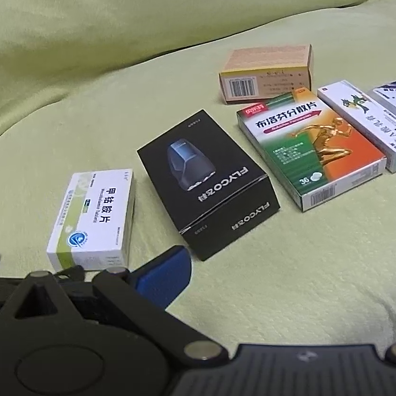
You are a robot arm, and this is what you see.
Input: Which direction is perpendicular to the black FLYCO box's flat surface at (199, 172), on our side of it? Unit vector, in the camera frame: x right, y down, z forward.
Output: (-0.41, -0.61, -0.68)
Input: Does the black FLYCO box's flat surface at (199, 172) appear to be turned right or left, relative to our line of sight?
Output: left
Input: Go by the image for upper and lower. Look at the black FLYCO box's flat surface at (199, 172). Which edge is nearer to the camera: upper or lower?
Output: the lower edge
